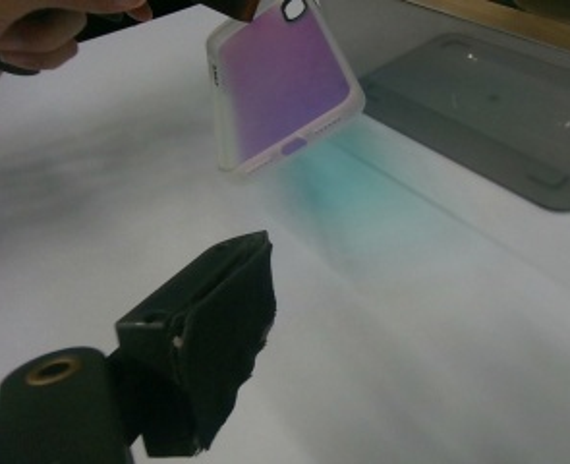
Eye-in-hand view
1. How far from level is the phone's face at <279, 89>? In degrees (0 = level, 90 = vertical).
23 degrees
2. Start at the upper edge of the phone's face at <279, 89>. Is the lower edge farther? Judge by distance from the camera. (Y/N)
N
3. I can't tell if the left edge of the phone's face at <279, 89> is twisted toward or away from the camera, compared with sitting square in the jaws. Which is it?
Away
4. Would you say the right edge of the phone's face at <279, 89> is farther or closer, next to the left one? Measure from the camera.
Closer
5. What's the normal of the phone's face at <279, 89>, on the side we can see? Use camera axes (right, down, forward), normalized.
(-0.61, -0.51, -0.61)
